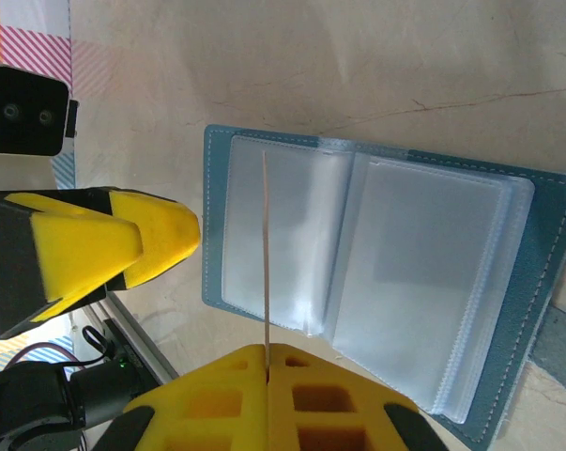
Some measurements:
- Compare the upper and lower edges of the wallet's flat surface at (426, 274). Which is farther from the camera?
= lower
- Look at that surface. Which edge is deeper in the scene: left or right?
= left
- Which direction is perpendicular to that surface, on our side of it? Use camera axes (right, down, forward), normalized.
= (-0.71, 0.11, -0.70)
